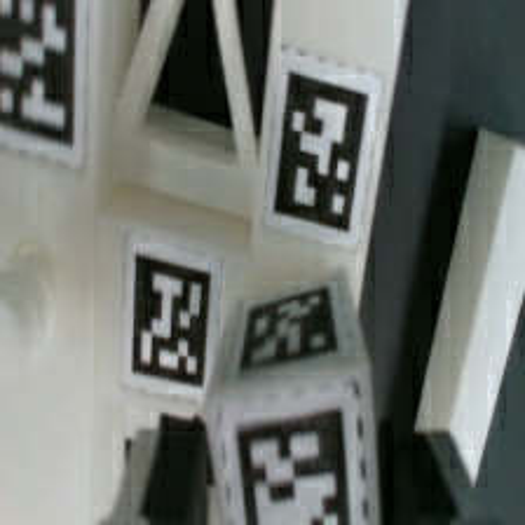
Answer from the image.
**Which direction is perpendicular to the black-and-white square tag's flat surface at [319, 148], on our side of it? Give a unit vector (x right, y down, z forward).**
x=-0.02, y=0.34, z=-0.94

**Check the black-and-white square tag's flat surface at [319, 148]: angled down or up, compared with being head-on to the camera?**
down

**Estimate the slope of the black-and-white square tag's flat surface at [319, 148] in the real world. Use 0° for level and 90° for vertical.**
1°

